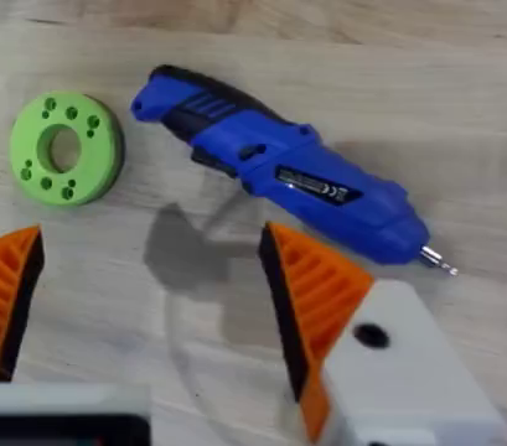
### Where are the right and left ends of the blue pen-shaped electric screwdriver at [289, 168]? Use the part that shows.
[455, 274] and [146, 78]

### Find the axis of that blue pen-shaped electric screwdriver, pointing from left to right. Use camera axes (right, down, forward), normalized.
(0.82, 0.57, -0.02)

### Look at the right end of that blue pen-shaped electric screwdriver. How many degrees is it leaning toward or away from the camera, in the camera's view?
2 degrees toward

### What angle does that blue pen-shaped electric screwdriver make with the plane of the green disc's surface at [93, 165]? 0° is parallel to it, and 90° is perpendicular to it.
1 degree

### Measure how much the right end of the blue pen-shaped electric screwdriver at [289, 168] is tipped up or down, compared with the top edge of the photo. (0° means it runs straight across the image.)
32 degrees down

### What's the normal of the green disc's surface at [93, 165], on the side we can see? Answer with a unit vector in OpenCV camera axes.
(-0.05, 0.07, -1.00)

